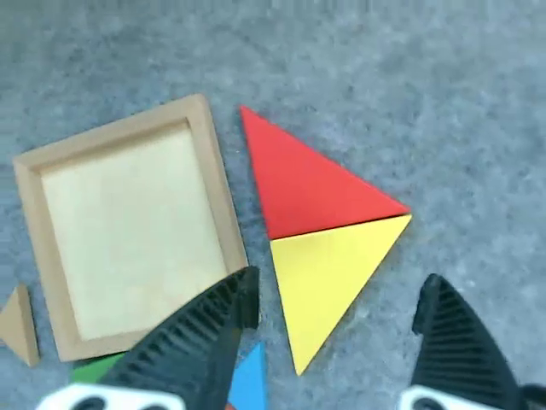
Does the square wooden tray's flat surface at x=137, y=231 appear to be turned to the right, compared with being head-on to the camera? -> no
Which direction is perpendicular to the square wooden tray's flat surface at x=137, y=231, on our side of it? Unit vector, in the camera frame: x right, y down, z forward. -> [-0.26, 0.04, -0.97]
